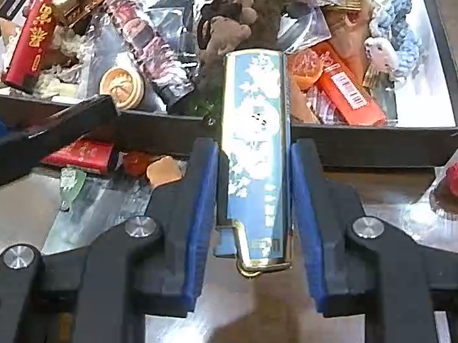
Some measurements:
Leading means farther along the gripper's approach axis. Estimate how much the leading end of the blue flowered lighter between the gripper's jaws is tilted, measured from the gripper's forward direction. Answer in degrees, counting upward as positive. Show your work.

Ends: upper column 257, row 49; lower column 251, row 275
Axis, lower to upper (right, down, forward): [0.06, -0.93, 0.36]
Fingers: [0.05, -0.55, 0.84]
Result: 36

